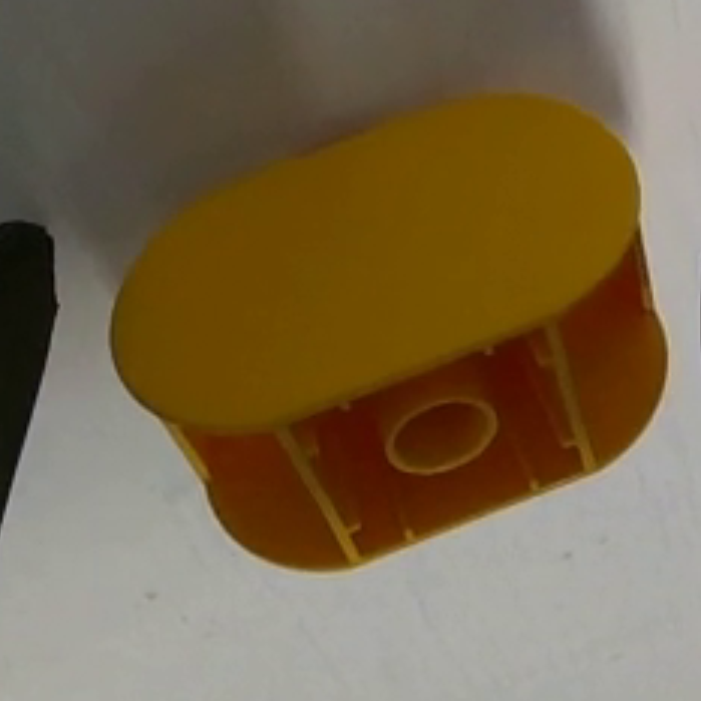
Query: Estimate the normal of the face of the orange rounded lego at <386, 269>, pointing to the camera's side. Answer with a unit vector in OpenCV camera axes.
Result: (-0.24, -0.63, -0.74)
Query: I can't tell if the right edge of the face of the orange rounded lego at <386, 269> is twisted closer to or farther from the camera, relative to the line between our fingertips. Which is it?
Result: closer to the camera
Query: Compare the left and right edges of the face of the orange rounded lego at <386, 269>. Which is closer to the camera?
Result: the right edge
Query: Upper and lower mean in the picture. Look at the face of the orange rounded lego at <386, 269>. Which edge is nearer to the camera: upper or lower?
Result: the lower edge
